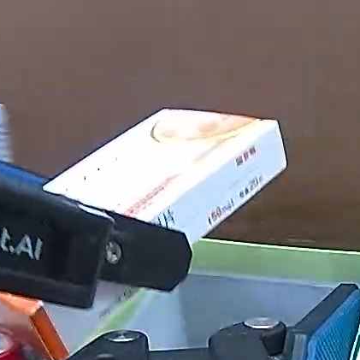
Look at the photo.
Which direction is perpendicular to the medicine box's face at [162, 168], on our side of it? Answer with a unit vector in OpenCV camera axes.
x=-0.22, y=-0.87, z=-0.44

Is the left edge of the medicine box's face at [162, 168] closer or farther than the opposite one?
Farther.

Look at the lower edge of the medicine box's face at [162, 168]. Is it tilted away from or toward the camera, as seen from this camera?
Toward.

